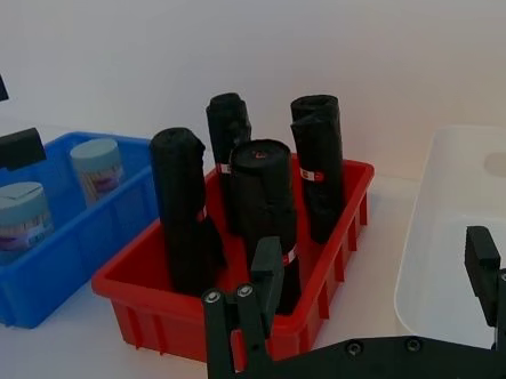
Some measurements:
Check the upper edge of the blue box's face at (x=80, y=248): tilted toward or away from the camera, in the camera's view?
toward the camera
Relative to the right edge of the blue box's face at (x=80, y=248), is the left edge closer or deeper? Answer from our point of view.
closer
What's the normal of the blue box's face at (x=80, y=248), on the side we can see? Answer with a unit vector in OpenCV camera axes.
[0.88, 0.18, -0.43]
